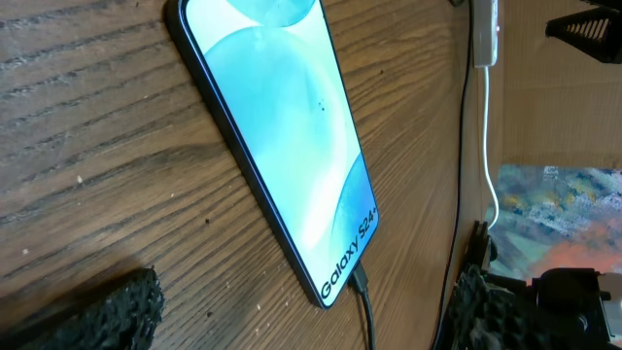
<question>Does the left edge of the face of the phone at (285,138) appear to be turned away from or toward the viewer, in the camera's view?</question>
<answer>Toward the viewer</answer>
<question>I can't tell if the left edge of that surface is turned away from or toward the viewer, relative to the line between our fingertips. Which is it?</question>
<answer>Toward the viewer</answer>
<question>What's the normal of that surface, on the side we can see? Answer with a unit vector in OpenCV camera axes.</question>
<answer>x=0.79, y=0.09, z=-0.61</answer>
